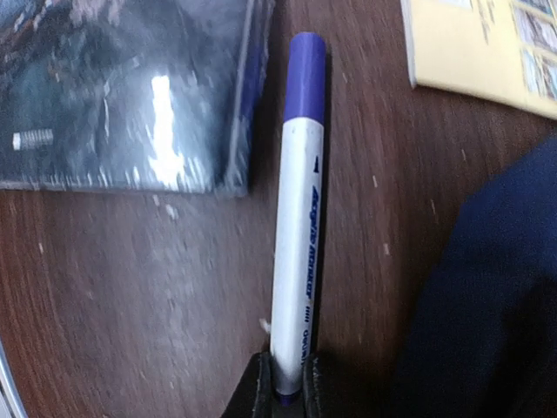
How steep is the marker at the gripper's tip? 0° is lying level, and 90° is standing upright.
1 degree
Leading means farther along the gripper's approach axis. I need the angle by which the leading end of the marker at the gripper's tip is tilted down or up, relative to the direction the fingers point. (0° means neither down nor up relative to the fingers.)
66 degrees up
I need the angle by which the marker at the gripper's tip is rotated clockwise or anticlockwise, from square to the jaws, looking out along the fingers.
5 degrees clockwise
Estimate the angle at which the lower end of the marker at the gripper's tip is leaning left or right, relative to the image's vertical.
4 degrees left
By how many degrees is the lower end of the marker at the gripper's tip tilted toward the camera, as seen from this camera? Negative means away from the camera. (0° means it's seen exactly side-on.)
-2
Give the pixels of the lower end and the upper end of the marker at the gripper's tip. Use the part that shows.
<285, 404> and <308, 33>
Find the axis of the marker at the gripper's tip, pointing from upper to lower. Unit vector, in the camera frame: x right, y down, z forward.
[-0.06, 1.00, 0.00]
